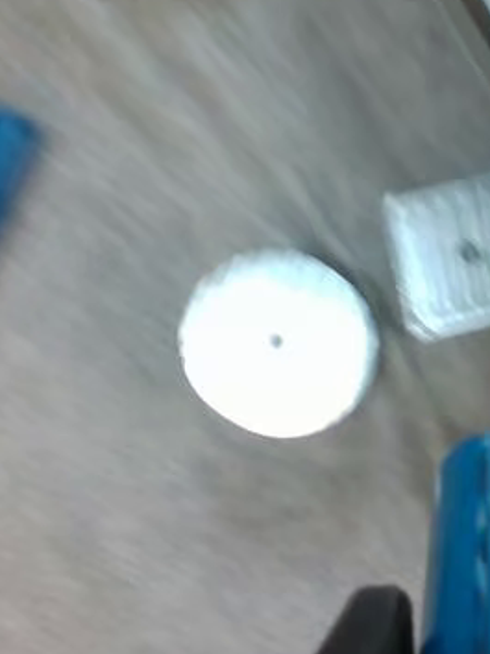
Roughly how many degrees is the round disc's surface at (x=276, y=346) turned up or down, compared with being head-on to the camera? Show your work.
Normal (right, down, forward): (-0.14, -0.08, -0.99)
Result: Up by 4°
